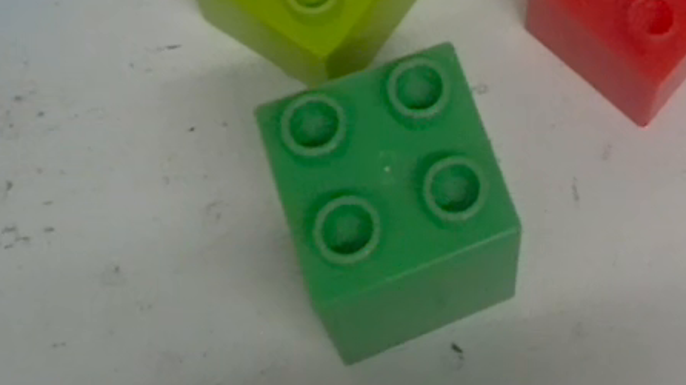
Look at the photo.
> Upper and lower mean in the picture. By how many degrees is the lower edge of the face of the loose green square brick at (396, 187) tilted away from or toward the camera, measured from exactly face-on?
19° toward the camera
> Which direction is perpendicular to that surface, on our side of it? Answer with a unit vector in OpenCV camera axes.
[-0.09, -0.32, -0.94]
